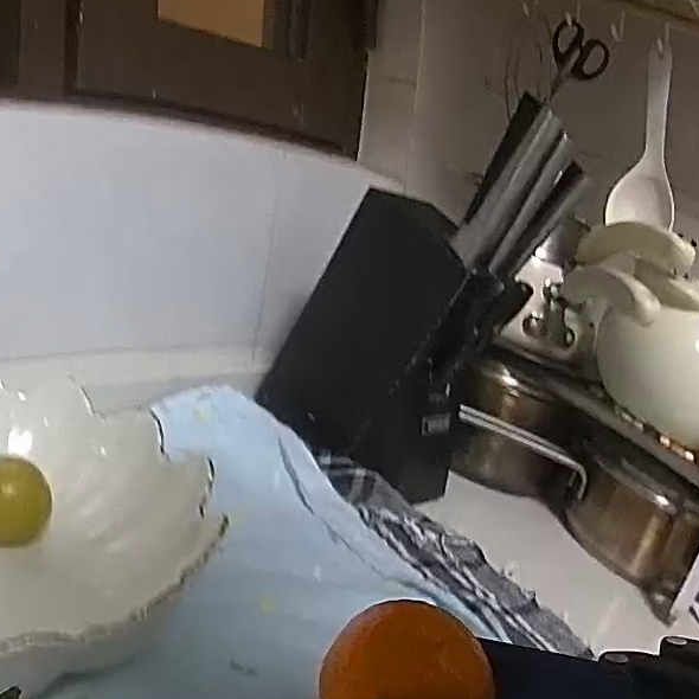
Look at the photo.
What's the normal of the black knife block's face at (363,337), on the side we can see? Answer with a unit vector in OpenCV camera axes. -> (-0.60, 0.04, -0.80)
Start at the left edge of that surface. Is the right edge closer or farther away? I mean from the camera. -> closer
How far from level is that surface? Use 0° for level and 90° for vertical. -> 89°
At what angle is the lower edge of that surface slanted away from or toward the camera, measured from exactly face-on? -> 2° away
